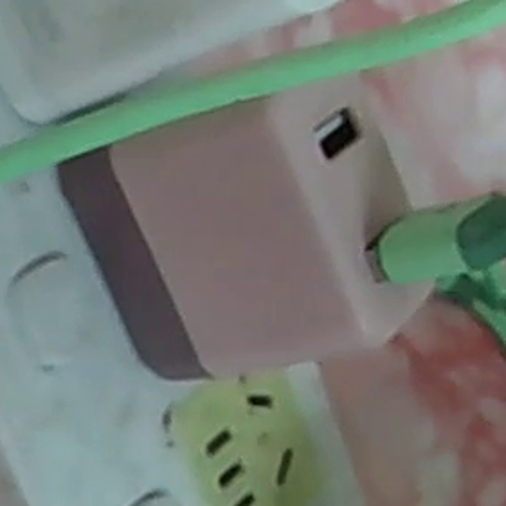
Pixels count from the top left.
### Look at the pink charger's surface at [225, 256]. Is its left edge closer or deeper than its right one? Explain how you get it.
Normal (right, down, forward): x=-0.49, y=0.40, z=-0.77
Result: deeper

